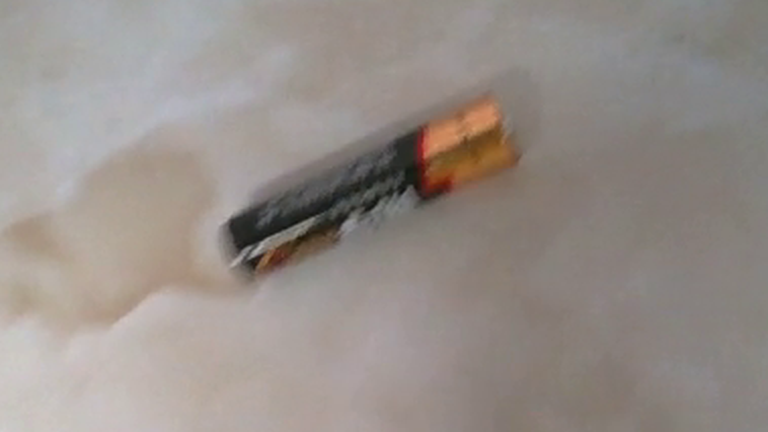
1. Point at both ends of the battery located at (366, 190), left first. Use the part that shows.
(228, 257) and (508, 123)
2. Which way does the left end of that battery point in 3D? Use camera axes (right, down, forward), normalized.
[-0.88, 0.40, 0.23]
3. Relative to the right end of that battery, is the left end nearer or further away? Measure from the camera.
Further away
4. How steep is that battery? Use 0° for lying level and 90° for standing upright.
2 degrees
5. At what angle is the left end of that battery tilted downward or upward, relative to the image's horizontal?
26 degrees down
